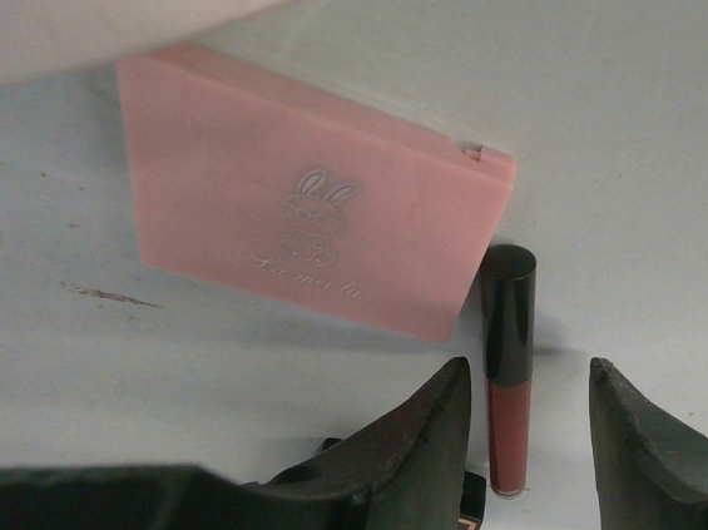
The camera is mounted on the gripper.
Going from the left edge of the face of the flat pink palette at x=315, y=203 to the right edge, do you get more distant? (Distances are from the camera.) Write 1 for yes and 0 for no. 0
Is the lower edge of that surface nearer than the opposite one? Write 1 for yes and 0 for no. 0
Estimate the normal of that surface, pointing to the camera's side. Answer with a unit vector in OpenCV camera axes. (-0.22, 0.61, -0.76)
